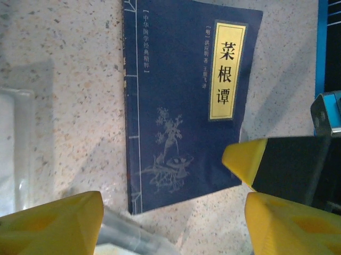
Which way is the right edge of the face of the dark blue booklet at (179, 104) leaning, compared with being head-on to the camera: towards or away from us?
Away.
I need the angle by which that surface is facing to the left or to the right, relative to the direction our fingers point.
Right by 33°.
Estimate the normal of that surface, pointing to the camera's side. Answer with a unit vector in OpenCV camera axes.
x=0.50, y=0.11, z=-0.86
